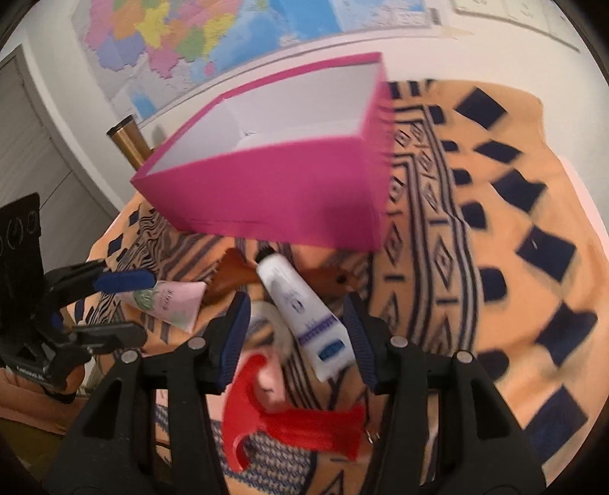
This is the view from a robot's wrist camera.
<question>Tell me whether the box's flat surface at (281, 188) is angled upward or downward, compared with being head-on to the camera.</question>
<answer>Downward</answer>
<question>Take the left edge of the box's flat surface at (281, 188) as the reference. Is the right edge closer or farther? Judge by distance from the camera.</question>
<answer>Closer</answer>
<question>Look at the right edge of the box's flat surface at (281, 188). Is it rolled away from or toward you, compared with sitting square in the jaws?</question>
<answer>Toward me</answer>
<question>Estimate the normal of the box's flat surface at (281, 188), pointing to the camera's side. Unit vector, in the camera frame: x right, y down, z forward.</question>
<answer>x=-0.32, y=0.82, z=-0.47</answer>
